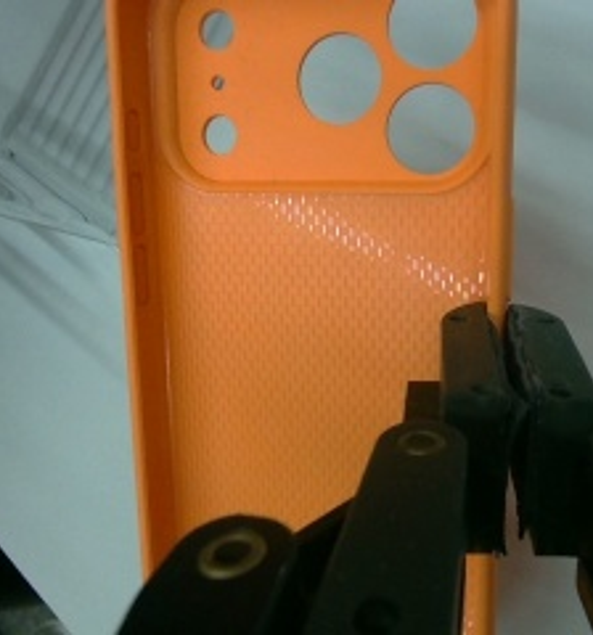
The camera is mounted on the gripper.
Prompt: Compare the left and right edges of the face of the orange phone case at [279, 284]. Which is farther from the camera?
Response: the left edge

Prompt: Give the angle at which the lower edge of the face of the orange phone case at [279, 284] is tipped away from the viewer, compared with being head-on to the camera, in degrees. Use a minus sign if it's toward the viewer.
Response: 7

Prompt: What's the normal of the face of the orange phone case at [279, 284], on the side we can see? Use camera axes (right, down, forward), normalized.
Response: [-0.42, 0.15, -0.90]

